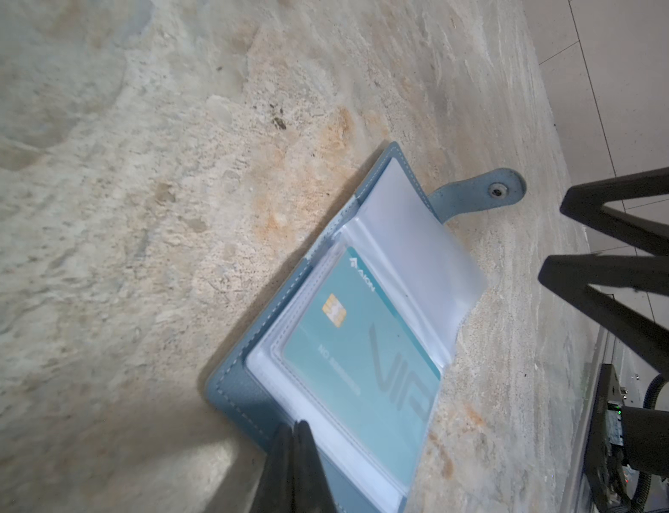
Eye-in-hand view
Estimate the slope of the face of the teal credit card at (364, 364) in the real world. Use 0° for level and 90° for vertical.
2°
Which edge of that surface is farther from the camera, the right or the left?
the right edge
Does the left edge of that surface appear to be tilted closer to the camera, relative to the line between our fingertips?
yes
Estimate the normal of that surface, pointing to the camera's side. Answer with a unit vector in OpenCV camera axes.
(0.67, -0.18, -0.72)
